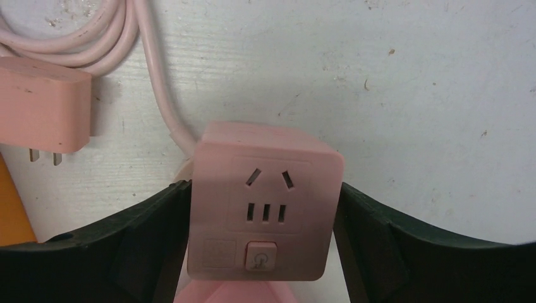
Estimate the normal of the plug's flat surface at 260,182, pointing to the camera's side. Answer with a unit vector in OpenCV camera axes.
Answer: x=0.16, y=0.21, z=-0.97
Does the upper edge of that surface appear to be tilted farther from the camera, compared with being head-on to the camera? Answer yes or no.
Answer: No.
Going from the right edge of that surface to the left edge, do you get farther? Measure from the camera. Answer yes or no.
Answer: No.
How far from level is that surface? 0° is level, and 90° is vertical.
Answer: 1°.
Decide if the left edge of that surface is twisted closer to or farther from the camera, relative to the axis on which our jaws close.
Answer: Closer.
